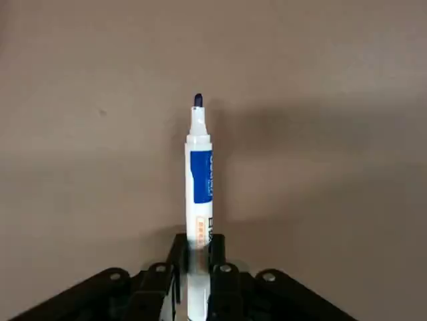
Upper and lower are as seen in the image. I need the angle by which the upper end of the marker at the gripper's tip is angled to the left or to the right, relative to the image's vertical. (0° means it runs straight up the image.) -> 0°
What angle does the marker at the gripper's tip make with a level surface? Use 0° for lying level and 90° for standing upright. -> 2°
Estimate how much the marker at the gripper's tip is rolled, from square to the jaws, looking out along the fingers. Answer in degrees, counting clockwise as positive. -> 0
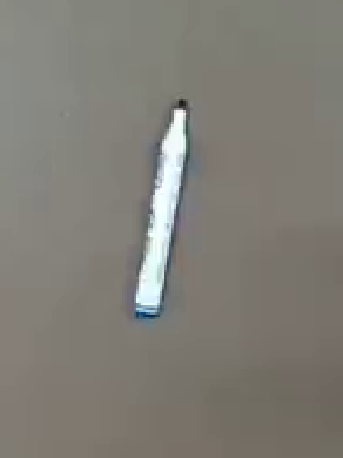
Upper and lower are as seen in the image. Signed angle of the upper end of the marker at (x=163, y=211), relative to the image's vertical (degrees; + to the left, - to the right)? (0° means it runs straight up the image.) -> -10
